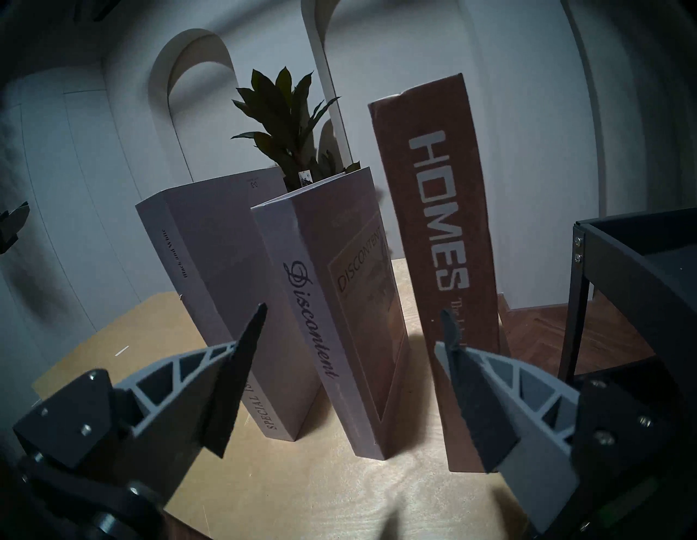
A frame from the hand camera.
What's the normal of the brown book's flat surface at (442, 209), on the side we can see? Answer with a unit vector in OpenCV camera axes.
[-0.31, 0.45, -0.84]
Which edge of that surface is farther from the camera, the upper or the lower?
the lower edge
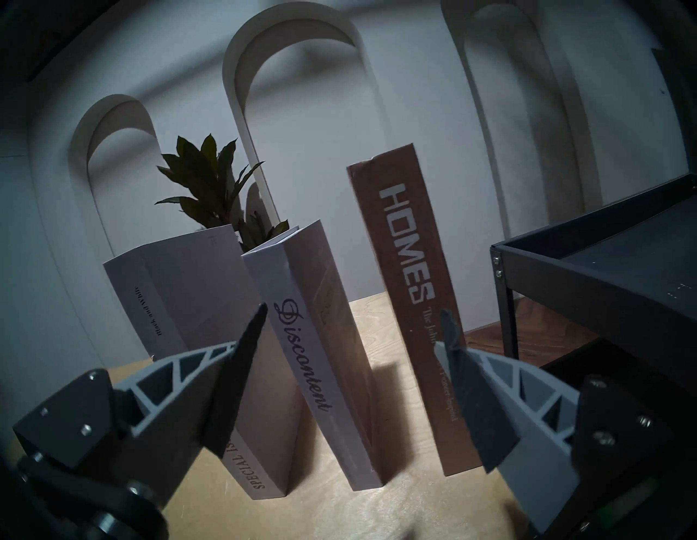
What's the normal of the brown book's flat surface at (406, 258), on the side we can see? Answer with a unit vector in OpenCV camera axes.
[-0.02, 0.28, -0.96]
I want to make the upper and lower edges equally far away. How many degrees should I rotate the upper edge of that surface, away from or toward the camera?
turn it away from the camera by 14°
